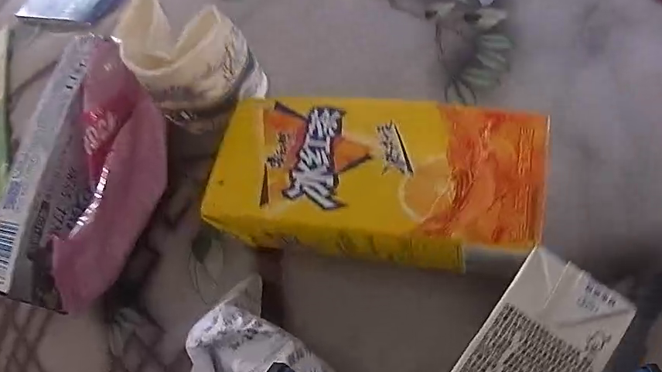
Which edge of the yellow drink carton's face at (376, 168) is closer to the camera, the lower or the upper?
the lower edge

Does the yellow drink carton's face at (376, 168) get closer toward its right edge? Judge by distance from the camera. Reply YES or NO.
YES

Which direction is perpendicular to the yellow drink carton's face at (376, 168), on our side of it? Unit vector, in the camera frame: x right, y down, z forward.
[-0.27, -0.42, -0.87]

